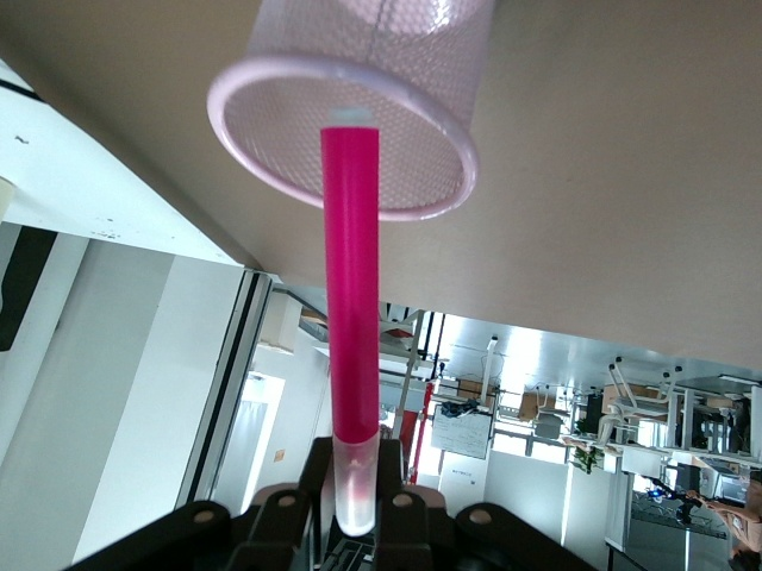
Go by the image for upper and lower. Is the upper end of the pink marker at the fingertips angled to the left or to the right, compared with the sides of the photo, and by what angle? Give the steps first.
Ends: upper (349, 126); lower (355, 536)
Result: to the left by 1 deg
